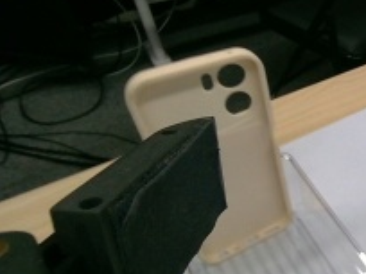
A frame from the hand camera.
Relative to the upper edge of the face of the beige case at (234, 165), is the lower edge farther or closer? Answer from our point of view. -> Farther.
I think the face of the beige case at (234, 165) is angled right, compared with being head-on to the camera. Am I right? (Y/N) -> Y
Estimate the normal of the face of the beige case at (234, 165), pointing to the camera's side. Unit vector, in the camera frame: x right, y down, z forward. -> x=0.18, y=0.50, z=-0.85
